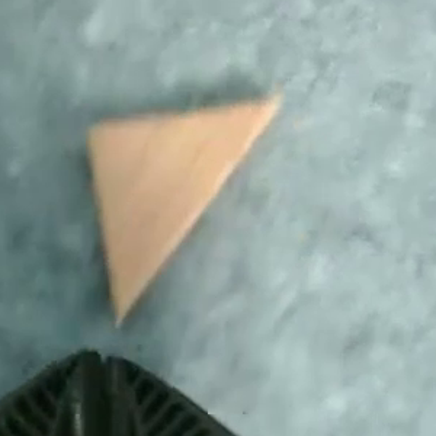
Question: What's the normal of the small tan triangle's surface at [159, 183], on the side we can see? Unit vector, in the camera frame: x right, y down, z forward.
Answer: [0.17, -0.09, -0.98]

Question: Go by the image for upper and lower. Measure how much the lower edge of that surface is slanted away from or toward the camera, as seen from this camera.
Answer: 8° toward

